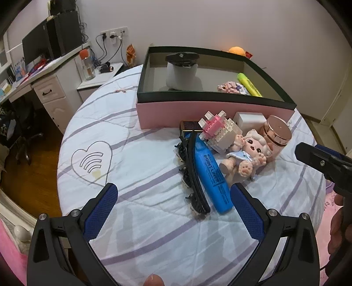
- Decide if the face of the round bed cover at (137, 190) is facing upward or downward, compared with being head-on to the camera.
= Upward
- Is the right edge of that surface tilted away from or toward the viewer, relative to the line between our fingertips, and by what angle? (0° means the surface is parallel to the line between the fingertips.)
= 1 degree away from the viewer
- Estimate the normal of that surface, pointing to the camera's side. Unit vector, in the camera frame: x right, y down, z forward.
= x=0.06, y=-0.59, z=-0.81
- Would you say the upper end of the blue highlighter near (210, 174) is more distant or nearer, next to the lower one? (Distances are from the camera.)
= More distant
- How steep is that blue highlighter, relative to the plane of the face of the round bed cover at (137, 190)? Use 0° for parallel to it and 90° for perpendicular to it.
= 4 degrees
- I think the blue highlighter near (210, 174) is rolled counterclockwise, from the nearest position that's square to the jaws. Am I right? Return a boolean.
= True
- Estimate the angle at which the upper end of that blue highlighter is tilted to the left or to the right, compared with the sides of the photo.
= 23 degrees to the left
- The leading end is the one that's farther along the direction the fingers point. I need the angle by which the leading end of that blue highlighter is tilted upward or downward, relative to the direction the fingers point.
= 44 degrees upward
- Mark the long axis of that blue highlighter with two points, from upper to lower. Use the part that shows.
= (193, 137) and (226, 212)
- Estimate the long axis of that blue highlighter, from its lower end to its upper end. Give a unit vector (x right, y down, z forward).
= x=-0.32, y=-0.81, z=0.49
